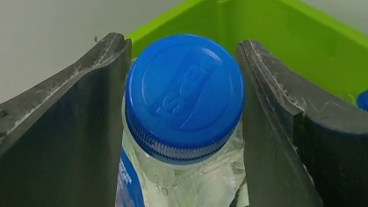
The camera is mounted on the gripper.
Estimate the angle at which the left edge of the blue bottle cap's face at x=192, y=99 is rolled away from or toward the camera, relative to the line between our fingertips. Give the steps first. Normal (right, down, forward): x=0.02, y=-0.17, z=-0.98
Line between the fingertips: x=1.00, y=0.00, z=-0.01
Result: toward by 2°
